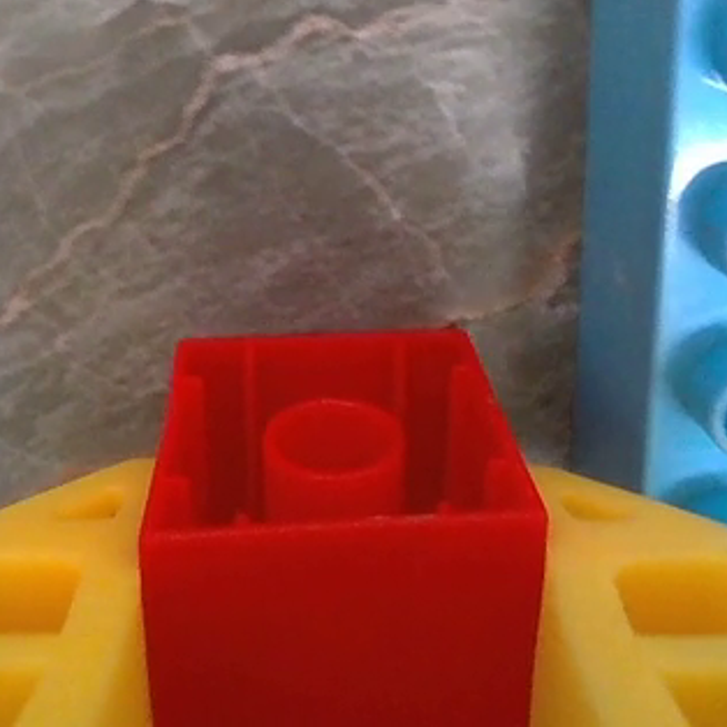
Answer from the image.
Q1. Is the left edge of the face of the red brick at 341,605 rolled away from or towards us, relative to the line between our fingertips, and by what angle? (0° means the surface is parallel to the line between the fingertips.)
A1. 5° towards

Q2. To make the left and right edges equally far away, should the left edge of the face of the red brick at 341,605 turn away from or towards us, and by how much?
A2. turn it 6° away from us

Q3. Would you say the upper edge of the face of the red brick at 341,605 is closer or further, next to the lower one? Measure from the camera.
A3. closer

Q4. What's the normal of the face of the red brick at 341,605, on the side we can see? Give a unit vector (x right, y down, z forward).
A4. [0.10, 0.43, -0.90]

